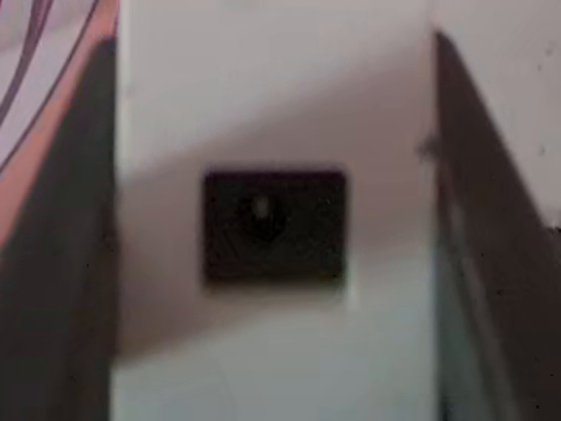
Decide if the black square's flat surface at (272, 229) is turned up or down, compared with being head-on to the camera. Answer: down
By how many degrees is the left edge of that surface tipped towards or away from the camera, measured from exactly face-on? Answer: 2° towards
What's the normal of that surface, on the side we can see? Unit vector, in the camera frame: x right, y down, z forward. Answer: x=0.04, y=0.41, z=-0.91
